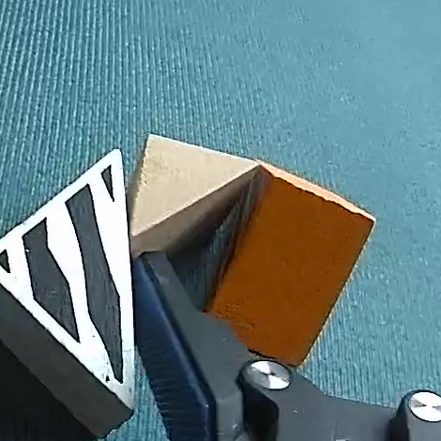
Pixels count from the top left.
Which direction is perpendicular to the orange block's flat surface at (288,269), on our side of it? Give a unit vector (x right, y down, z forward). (0.12, 0.21, -0.97)
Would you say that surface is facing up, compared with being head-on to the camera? No
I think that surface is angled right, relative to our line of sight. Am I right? Yes
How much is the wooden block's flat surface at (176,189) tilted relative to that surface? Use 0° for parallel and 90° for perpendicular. 41°
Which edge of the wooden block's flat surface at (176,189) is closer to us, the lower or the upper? The lower edge
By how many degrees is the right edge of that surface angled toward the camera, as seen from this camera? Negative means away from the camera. -16
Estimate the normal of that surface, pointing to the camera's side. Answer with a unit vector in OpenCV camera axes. (0.31, -0.46, -0.83)
